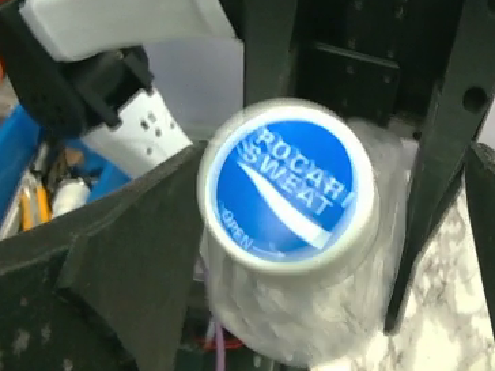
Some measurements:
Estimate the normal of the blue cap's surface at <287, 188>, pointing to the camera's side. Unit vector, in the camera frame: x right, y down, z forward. x=-0.19, y=-0.05, z=-0.98
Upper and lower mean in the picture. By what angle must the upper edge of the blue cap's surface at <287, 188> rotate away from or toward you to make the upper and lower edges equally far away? Turn it 2 degrees toward me
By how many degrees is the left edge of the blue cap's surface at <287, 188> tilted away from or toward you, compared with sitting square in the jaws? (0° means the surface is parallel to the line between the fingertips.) 2 degrees toward
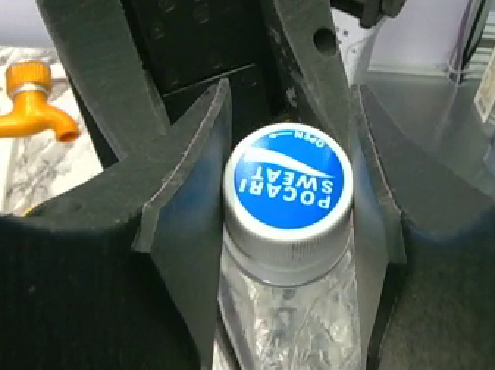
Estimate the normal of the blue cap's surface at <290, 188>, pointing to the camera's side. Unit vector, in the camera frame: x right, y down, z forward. x=-0.08, y=-0.41, z=-0.91
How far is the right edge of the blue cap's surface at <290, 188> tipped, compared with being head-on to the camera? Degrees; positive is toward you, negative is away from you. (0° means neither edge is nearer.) 1
